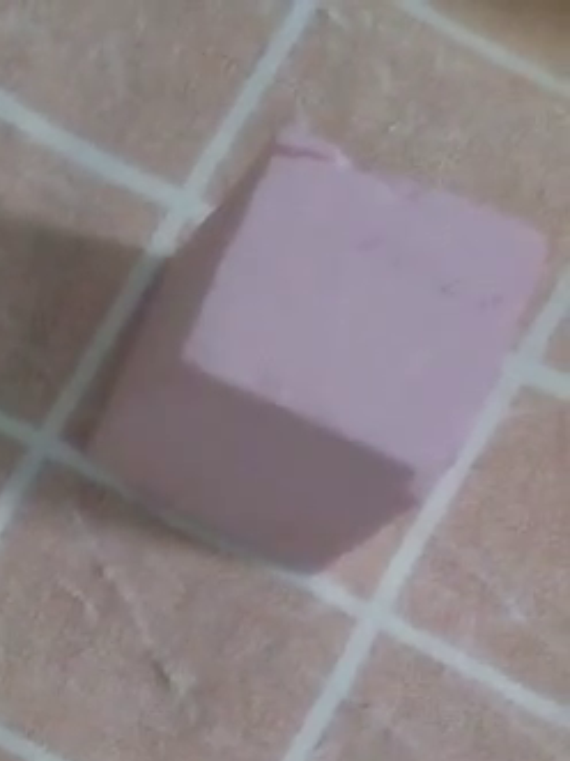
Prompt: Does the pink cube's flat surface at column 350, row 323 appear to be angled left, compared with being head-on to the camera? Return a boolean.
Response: False

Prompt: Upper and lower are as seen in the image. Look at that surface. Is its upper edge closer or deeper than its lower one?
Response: Deeper.

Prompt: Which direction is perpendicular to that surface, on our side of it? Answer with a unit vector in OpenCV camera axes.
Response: (0.38, -0.39, -0.84)

